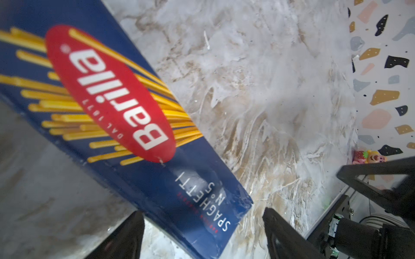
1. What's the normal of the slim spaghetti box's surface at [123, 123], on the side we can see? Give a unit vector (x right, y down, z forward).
(0.58, -0.07, -0.81)
